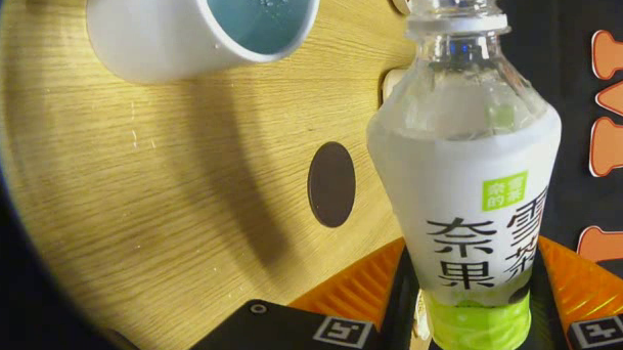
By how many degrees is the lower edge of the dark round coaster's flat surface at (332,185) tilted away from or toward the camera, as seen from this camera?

away from the camera by 5°

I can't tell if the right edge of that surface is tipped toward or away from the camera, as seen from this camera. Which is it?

away from the camera

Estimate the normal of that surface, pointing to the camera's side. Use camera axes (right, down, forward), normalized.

(0.83, 0.04, -0.56)

